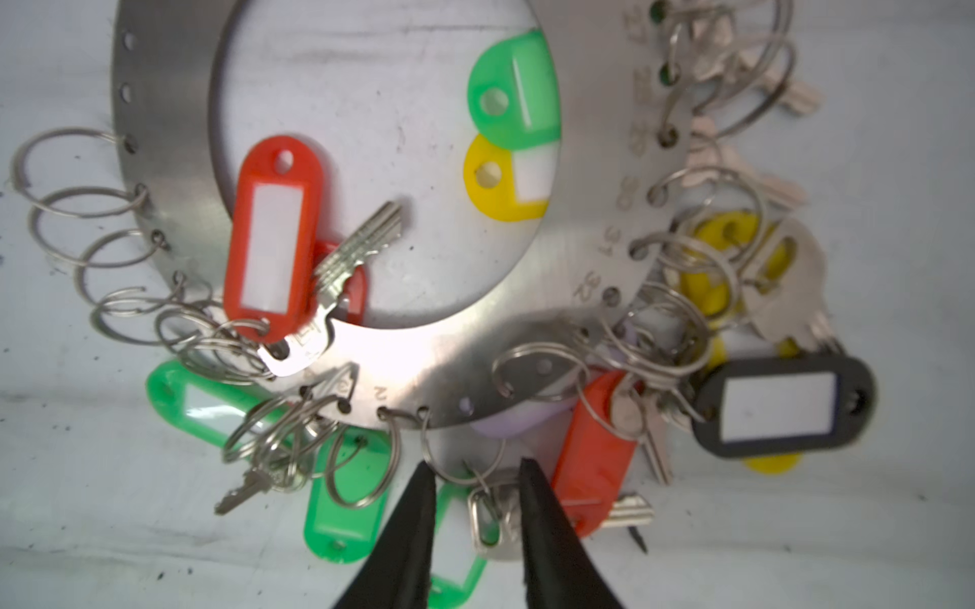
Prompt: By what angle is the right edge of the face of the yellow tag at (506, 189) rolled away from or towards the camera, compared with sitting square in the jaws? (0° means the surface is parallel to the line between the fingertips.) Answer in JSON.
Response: {"direction": "towards", "degrees": 1}

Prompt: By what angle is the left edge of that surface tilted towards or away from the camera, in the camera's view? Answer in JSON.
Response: {"direction": "towards", "degrees": 5}

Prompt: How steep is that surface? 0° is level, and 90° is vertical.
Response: 5 degrees

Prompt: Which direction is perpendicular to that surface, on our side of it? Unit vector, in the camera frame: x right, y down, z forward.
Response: x=0.03, y=0.25, z=-0.97

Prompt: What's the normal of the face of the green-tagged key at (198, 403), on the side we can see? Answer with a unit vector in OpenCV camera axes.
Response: x=-0.08, y=0.28, z=-0.96

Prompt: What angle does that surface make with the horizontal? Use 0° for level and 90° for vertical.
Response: 2 degrees

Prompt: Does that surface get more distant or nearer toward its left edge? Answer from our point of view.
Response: more distant

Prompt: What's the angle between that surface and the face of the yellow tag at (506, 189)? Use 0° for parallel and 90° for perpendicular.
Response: 7 degrees

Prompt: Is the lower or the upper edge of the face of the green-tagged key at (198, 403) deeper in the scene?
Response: the lower edge

